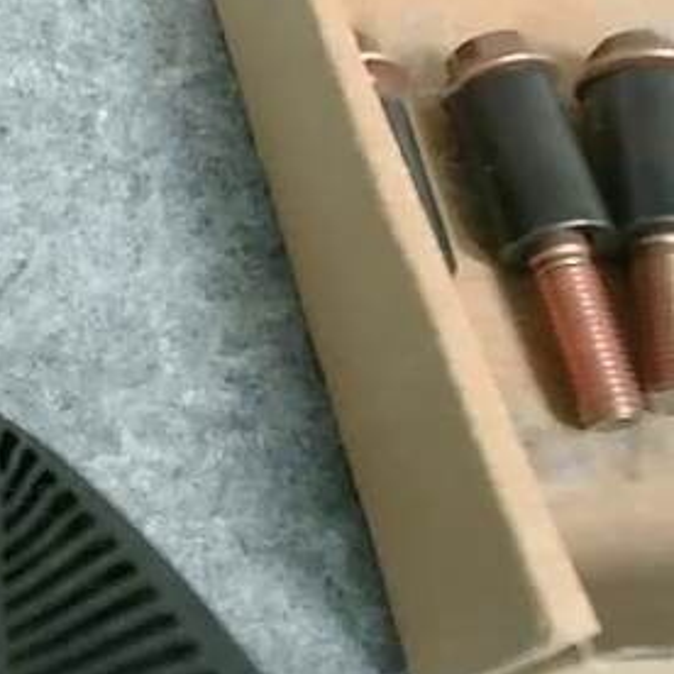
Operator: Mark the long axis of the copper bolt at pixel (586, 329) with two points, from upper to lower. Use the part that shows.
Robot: (553, 235) and (619, 428)
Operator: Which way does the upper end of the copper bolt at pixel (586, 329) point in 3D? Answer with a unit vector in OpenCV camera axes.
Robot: (-0.18, -0.91, 0.37)
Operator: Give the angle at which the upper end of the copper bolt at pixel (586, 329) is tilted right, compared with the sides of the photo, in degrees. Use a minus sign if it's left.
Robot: -19
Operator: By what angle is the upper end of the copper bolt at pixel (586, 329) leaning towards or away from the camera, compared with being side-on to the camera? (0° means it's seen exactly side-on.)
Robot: 20° away from the camera.
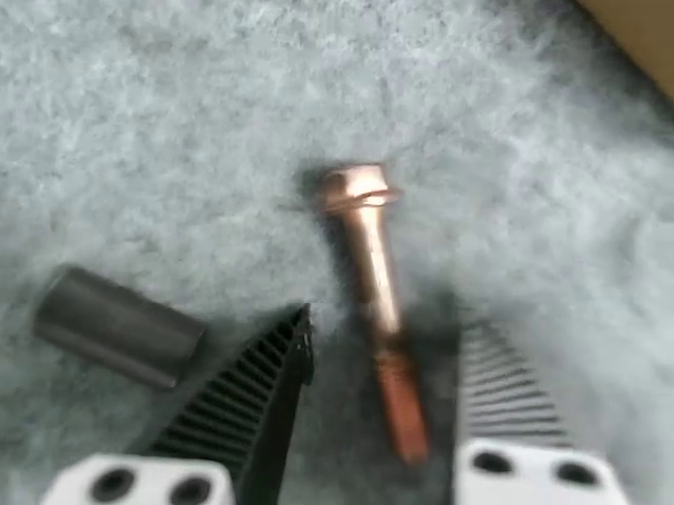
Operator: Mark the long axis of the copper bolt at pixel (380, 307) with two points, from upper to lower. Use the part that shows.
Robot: (350, 165) and (413, 462)
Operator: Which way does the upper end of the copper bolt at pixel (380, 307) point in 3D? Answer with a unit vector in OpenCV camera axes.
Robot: (-0.21, -0.97, -0.12)
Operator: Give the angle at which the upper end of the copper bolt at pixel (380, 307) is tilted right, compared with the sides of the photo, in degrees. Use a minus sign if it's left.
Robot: -12
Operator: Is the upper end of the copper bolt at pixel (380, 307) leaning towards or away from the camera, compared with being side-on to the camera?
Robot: Towards the camera.
